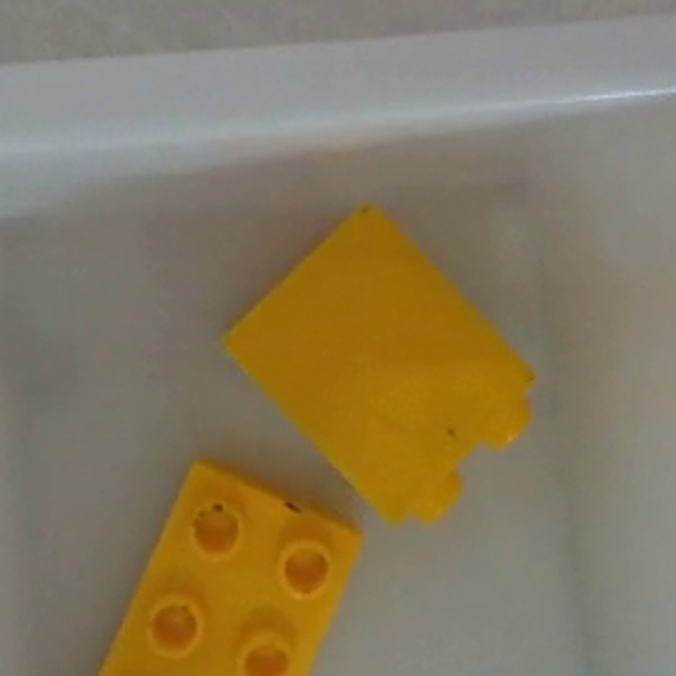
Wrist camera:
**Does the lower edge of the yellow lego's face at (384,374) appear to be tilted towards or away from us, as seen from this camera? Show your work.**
Normal (right, down, forward): [0.06, 0.11, -0.99]
Result: Away.

